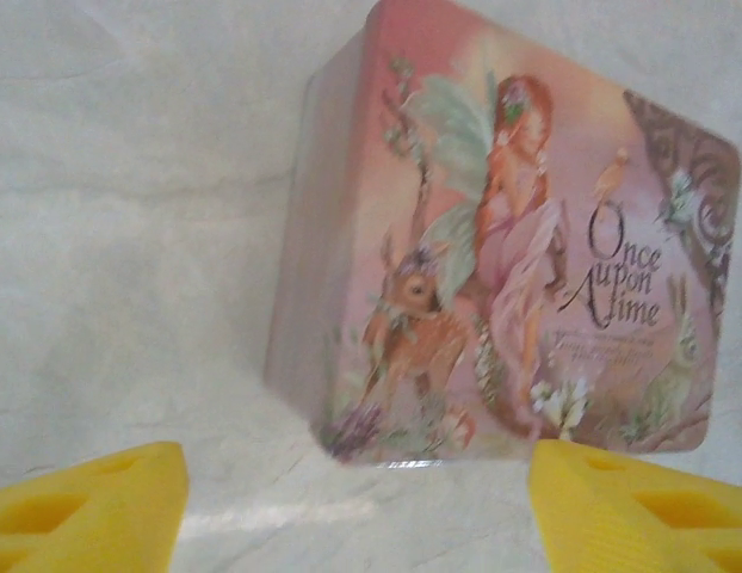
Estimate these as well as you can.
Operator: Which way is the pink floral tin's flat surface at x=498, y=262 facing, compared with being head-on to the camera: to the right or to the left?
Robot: To the right
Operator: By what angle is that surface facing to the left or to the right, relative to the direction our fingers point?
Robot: 28 degrees to the right
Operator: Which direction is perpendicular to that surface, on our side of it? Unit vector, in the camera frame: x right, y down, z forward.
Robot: x=0.47, y=0.05, z=-0.88
